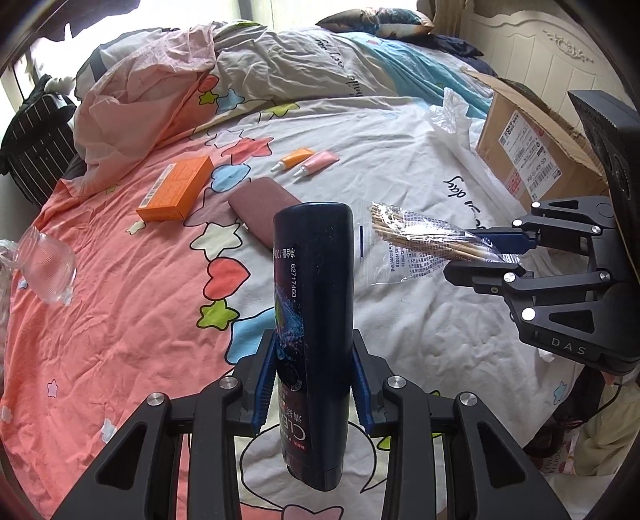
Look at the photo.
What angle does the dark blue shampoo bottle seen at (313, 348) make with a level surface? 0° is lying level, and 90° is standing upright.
32°
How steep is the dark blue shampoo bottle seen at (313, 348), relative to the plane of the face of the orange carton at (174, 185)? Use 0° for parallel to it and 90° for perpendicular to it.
33°
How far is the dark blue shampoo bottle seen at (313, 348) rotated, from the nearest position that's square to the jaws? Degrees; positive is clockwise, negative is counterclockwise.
0
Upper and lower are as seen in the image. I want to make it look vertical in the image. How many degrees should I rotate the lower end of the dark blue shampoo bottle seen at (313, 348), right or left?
0°
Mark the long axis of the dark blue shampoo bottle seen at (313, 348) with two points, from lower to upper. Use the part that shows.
(312, 491) and (314, 202)
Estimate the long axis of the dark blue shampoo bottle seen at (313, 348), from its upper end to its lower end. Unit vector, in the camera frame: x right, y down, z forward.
x=0.00, y=1.00, z=0.00
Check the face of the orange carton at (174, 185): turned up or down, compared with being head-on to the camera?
Up
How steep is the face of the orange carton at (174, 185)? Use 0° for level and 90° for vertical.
4°
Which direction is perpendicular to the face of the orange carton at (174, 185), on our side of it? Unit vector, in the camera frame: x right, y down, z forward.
x=-0.06, y=-0.54, z=-0.84
